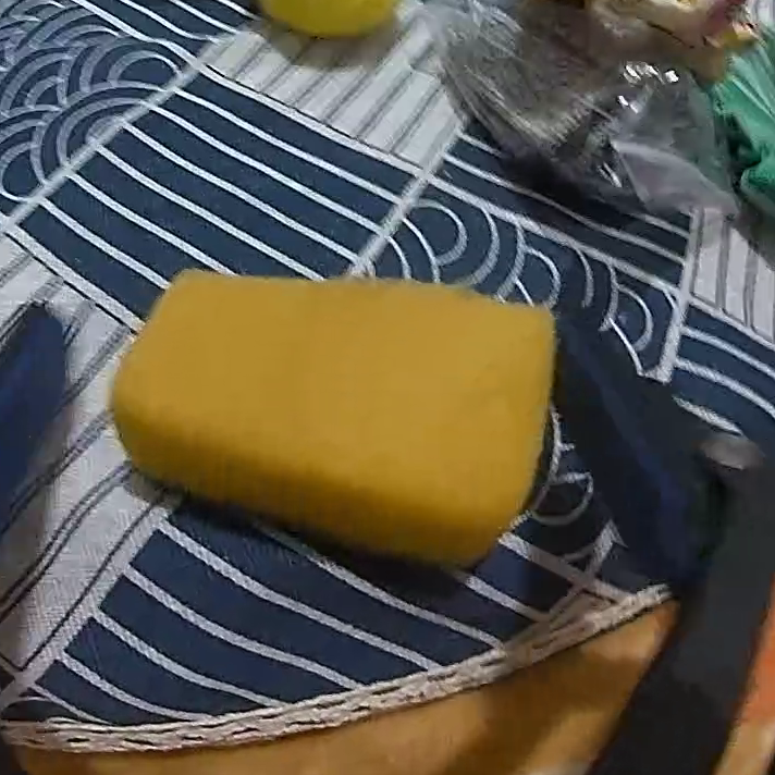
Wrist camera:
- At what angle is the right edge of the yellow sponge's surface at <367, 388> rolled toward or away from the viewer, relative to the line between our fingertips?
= Toward by 1 degree
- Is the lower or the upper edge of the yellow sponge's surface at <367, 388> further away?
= Upper
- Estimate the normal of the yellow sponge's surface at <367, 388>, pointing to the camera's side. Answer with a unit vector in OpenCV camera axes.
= [0.09, -0.44, -0.89]
